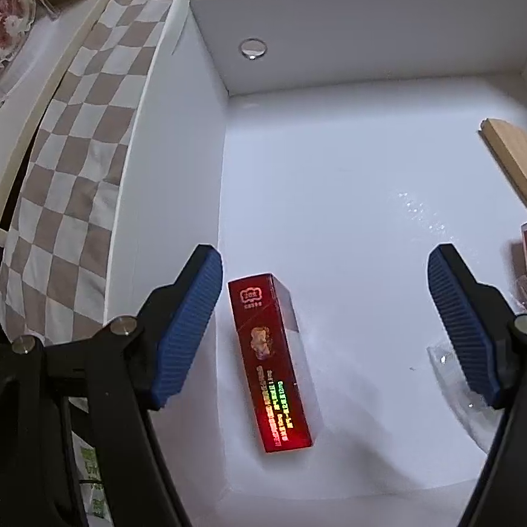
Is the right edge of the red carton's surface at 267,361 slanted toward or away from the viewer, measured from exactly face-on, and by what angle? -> 17 degrees toward.
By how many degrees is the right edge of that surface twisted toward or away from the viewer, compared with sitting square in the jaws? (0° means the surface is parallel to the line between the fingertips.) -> 10 degrees toward.
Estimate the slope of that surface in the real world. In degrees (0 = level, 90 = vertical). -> 4 degrees.
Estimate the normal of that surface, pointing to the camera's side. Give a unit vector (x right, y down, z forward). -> (-0.30, -0.23, -0.93)
